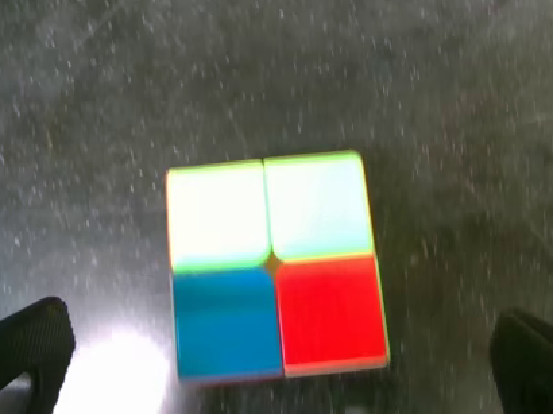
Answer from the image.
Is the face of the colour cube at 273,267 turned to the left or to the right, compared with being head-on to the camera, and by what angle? 2° left.
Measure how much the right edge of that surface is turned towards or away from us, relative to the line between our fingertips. 1° towards.
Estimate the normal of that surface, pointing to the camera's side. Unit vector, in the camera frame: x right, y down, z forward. [-0.03, -0.14, -0.99]
